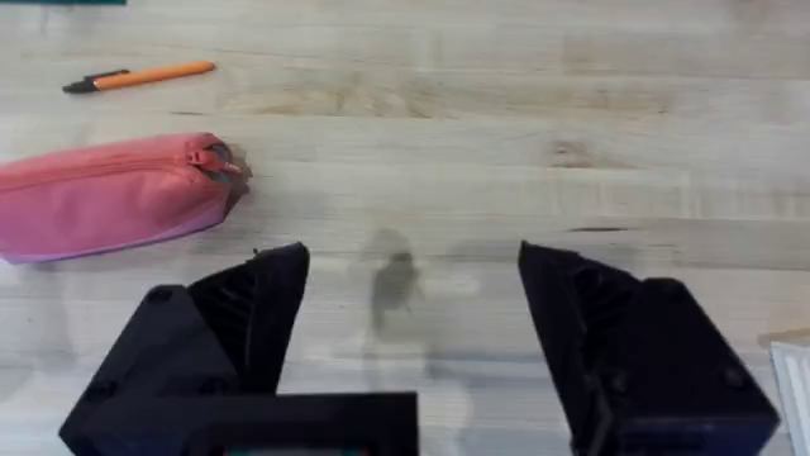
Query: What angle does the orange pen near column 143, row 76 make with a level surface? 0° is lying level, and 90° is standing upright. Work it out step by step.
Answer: Ends: left column 62, row 87; right column 214, row 66
Axis, right to left (right, down, forward): [-0.99, 0.15, -0.01]
Up: [-0.03, -0.11, -0.99]
Result: 2 degrees
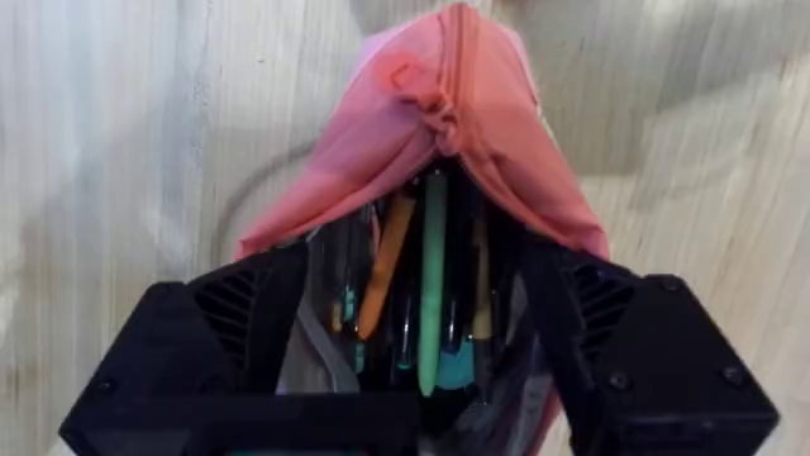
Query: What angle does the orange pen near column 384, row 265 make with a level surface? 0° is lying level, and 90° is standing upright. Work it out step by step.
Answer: Ends: upper column 405, row 194; lower column 362, row 339
Axis, lower to upper (right, down, forward): [0.28, -0.93, -0.24]
Up: [-0.06, 0.23, -0.97]
Result: 0 degrees
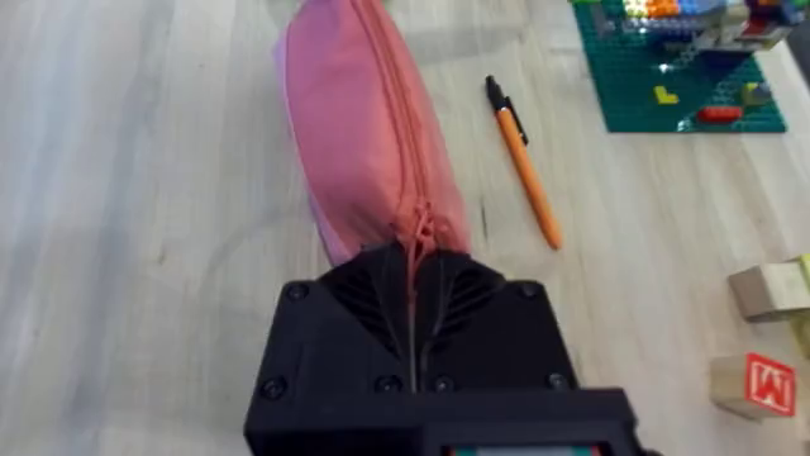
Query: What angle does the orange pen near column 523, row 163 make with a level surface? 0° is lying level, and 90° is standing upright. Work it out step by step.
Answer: Ends: lower column 557, row 249; upper column 490, row 75
Axis, upper to lower (right, down, forward): [0.25, 0.92, -0.31]
Up: [0.10, -0.37, -0.92]
Result: 1 degree
